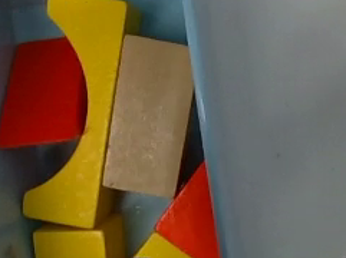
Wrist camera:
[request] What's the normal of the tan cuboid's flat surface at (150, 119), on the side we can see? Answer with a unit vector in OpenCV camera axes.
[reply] (-0.15, 0.06, -0.99)
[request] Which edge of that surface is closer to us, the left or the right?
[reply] Right.
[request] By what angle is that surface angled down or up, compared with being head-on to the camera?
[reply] 3° down.
